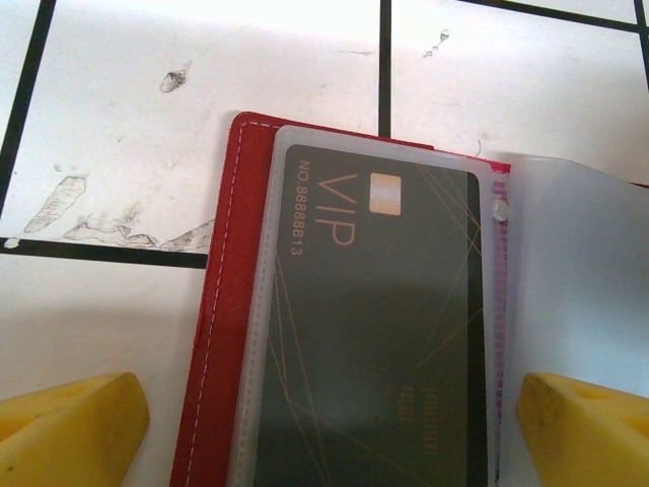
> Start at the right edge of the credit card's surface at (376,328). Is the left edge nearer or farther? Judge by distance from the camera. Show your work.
Normal (right, down, forward): (0.17, -0.24, -0.95)
Result: nearer
